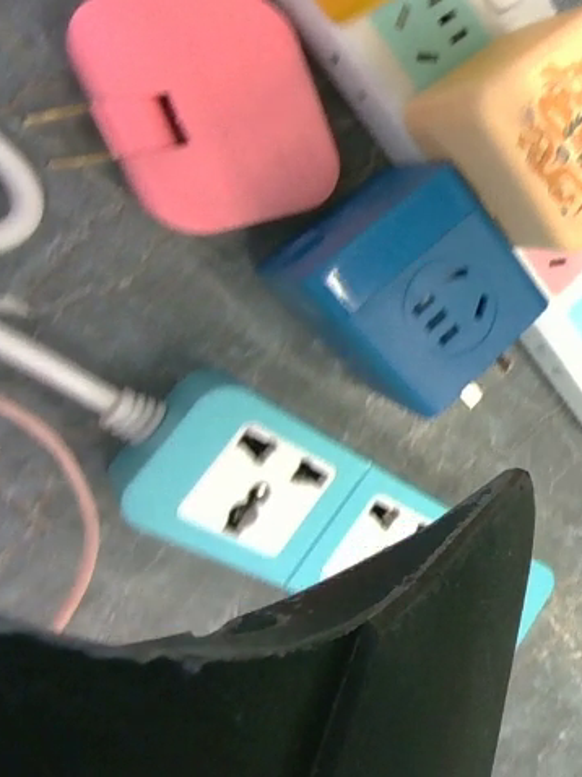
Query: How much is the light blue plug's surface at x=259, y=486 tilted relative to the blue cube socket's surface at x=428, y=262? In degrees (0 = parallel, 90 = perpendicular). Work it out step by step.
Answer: Normal (right, down, forward): [0.24, 0.18, -0.95]
Other normal: [0.24, 0.18, -0.95]
Result: 0 deg
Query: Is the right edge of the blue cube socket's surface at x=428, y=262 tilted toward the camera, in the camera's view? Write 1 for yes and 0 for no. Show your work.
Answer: Normal (right, down, forward): [0.24, 0.18, -0.95]
Result: 0
